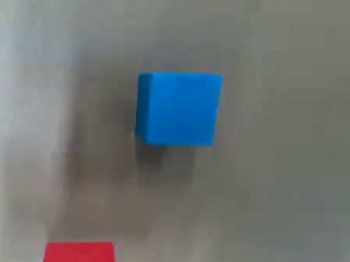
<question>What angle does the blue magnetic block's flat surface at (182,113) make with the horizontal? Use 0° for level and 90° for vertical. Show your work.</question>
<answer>Normal (right, down, forward): (0.25, 0.14, -0.96)
Up: (0.28, 0.16, -0.95)
Result: 2 degrees</answer>
